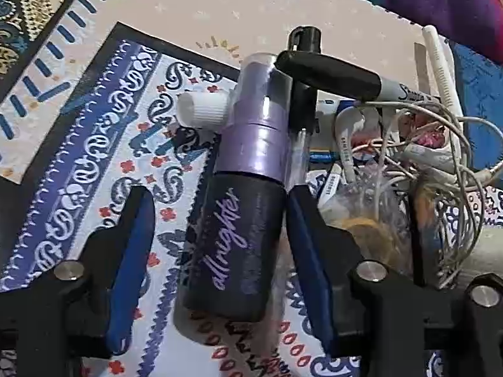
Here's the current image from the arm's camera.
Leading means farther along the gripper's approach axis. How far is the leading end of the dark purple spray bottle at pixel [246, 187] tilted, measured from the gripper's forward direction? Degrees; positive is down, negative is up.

-42

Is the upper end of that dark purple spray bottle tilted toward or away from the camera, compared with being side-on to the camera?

Away.

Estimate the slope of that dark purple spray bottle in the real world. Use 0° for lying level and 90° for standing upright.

4 degrees.

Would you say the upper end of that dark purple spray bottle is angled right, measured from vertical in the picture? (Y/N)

Y

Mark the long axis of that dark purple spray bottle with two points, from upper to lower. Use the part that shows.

[266, 53] and [223, 318]

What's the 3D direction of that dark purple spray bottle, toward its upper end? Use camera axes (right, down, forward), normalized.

(0.14, -0.93, 0.34)

